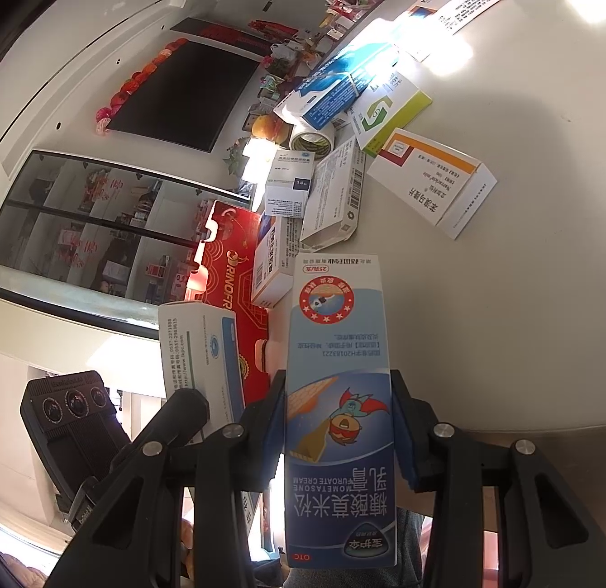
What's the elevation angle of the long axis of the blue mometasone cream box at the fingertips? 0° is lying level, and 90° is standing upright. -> 7 deg
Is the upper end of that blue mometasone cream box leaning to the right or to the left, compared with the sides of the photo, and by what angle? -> 0 deg
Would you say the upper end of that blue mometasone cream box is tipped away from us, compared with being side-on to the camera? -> yes
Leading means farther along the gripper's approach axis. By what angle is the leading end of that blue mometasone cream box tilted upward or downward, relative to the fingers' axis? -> 45 deg upward
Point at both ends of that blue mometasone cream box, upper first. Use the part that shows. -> <338, 253> and <338, 569>
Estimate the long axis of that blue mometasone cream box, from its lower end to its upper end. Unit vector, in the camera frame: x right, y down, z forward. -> x=0.07, y=-0.85, z=0.53
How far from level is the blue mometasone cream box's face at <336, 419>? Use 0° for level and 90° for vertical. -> 53 deg
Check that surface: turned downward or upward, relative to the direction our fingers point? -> upward
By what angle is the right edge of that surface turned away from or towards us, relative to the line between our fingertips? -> 2 deg towards us
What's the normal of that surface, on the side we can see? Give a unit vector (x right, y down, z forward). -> x=-0.14, y=-0.53, z=-0.84
